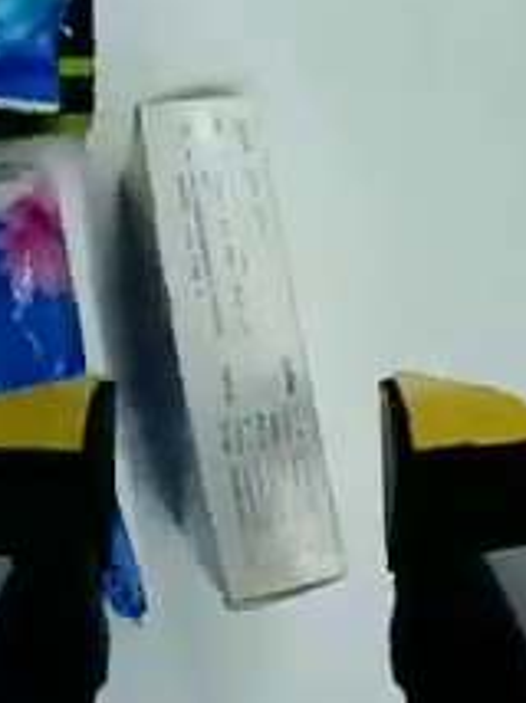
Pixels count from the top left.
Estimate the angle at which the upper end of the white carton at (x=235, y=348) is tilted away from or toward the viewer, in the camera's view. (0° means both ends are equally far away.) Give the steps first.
Ends: upper (x=185, y=97); lower (x=291, y=595)
Axis, lower to upper (right, down, forward): (-0.21, -0.98, -0.08)
Result: 4° toward

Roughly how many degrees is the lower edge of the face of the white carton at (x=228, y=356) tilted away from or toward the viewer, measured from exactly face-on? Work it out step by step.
Normal (right, down, forward): (0.28, 0.02, -0.96)
Result: 2° away

